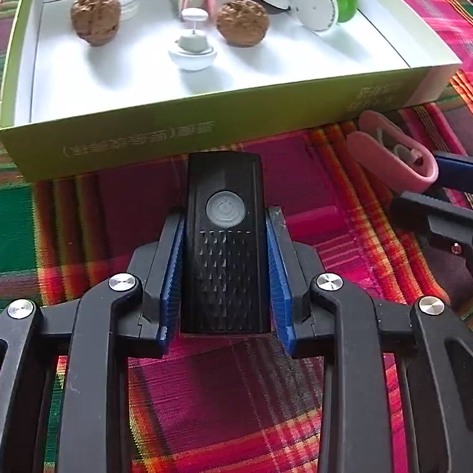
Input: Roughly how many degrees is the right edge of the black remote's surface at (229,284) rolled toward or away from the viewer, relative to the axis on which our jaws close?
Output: 0 degrees
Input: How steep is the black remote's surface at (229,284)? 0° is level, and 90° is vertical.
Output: 12 degrees
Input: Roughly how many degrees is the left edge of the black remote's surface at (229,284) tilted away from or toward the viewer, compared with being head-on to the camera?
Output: Toward by 2 degrees
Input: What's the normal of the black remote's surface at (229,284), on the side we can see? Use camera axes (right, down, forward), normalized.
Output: [0.05, -0.15, -0.99]
